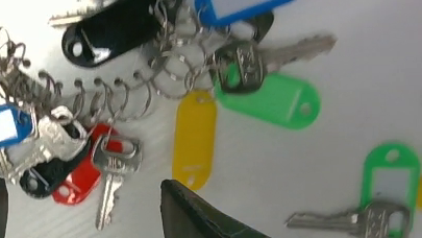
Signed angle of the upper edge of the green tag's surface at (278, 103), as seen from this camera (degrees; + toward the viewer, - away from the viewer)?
8
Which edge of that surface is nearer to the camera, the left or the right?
The left edge.
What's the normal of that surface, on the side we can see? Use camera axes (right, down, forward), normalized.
(0.15, 0.17, -0.97)
